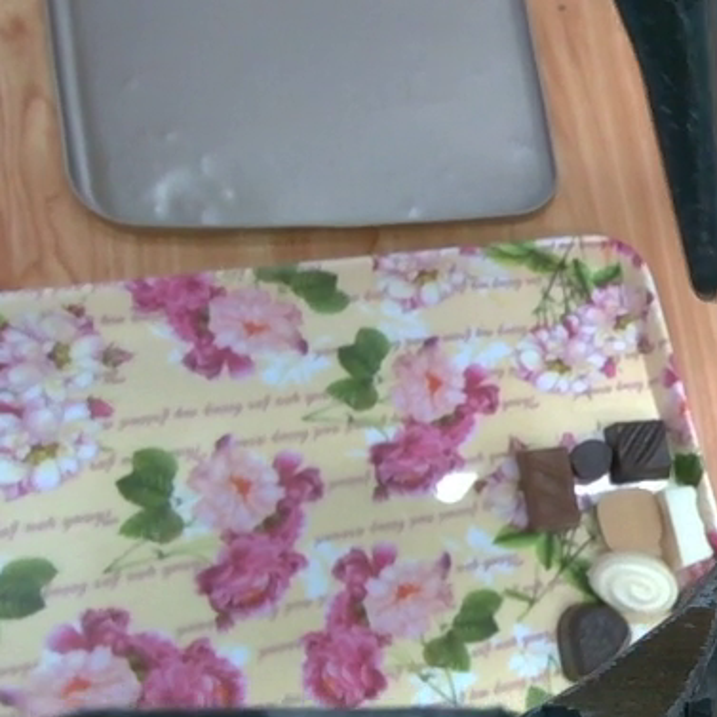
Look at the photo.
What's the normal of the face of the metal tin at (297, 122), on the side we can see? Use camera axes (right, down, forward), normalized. (-0.11, -0.35, -0.93)
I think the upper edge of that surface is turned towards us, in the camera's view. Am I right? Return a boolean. False
